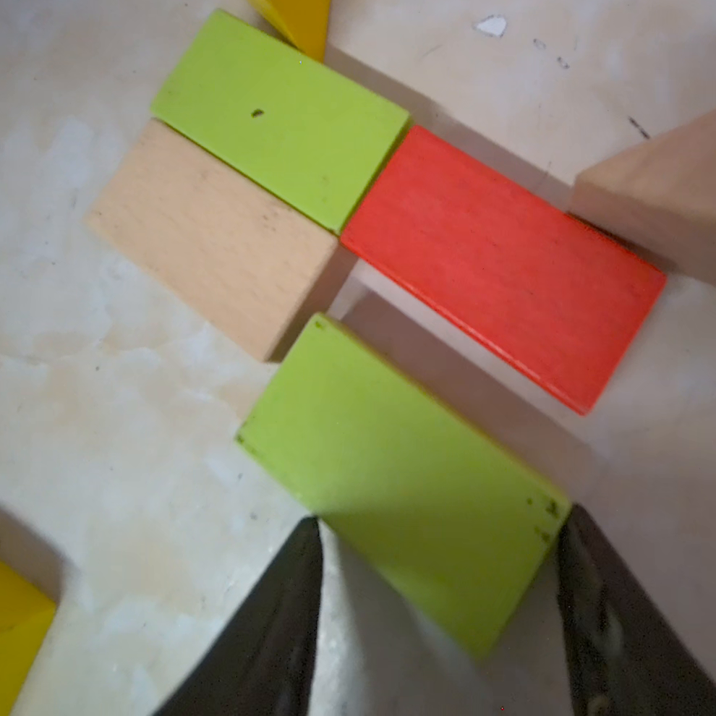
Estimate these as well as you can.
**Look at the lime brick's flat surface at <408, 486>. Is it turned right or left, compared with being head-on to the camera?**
Left.

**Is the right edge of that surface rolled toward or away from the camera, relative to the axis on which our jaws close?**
Toward.

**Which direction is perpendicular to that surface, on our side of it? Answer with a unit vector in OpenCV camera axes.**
x=-0.31, y=-0.05, z=-0.95

